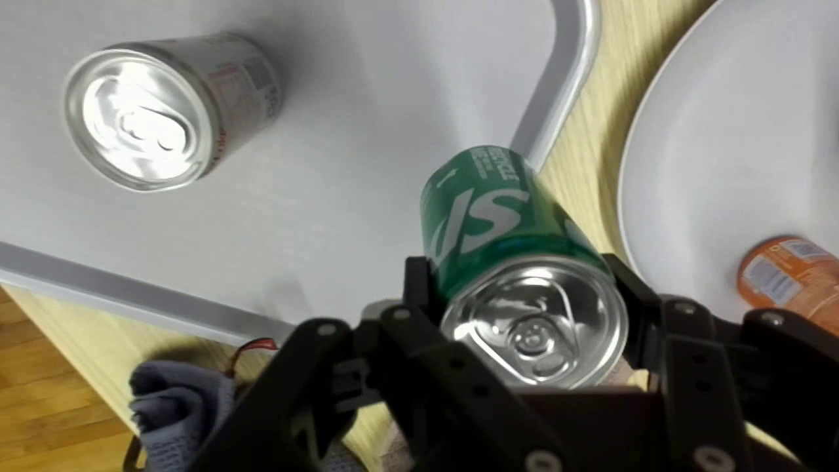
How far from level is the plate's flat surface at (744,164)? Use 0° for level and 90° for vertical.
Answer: 1 degree
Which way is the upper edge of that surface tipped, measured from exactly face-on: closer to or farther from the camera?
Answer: closer to the camera
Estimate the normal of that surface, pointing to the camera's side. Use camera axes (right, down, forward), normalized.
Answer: x=0.04, y=0.43, z=-0.90
